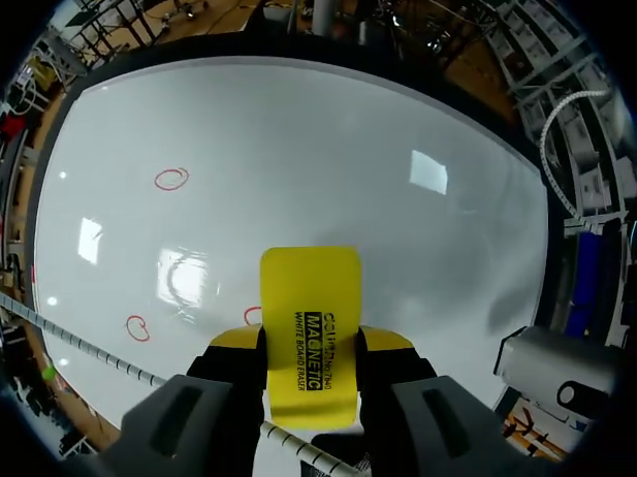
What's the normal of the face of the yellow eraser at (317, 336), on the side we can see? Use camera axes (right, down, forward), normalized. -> [0.05, -0.14, -0.99]
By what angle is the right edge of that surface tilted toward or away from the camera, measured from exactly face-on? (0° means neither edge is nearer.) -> Away from the camera by 3 deg
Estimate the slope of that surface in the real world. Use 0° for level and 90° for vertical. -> 6 deg
